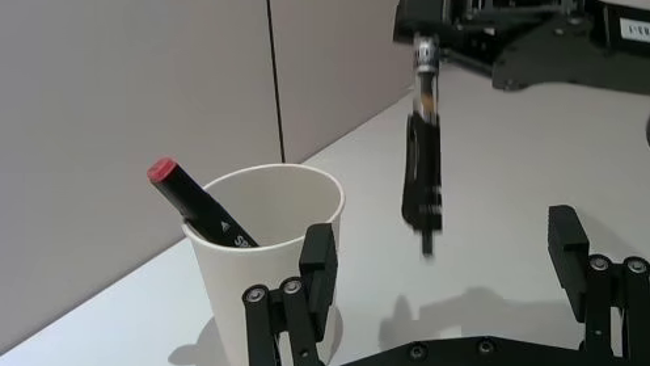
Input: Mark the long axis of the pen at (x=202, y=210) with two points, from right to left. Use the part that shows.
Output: (x=249, y=254) and (x=153, y=165)
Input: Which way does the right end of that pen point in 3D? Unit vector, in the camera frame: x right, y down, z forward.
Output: [0.58, 0.64, 0.50]
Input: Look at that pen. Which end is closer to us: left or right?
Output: The left end
